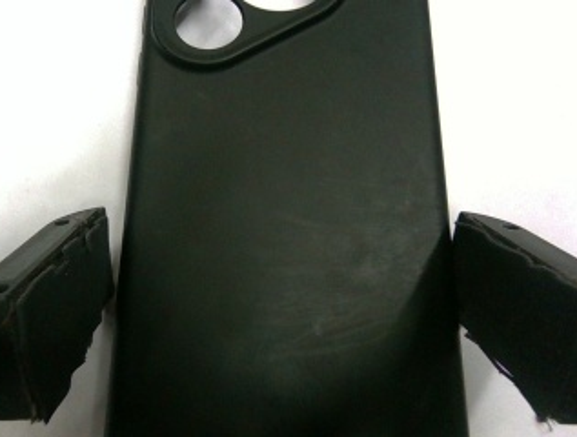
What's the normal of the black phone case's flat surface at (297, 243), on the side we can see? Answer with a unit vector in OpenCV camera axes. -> x=0.09, y=-0.20, z=-0.98
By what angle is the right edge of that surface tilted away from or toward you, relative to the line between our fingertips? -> toward by 1°
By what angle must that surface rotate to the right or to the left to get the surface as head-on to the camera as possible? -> turn it left by 6°
